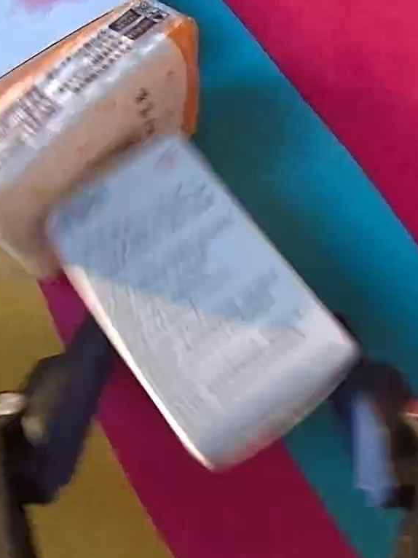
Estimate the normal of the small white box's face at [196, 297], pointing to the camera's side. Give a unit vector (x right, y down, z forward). x=-0.05, y=-0.27, z=-0.96
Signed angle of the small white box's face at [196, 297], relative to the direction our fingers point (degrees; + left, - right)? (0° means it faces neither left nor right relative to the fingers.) 2
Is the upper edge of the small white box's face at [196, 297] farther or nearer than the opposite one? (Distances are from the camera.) Farther.
